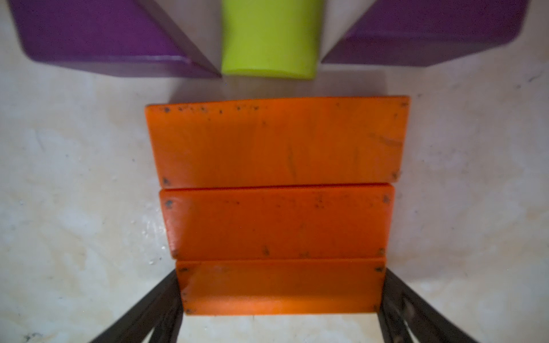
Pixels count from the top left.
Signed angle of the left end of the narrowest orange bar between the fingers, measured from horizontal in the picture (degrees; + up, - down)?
-1

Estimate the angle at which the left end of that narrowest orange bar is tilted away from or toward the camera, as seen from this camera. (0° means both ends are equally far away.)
Toward by 1°.

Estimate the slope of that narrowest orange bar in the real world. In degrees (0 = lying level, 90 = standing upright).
0°.

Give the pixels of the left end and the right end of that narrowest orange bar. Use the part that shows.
170,290 and 393,287

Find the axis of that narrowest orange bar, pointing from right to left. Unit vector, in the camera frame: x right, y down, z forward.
[-1.00, 0.01, 0.01]

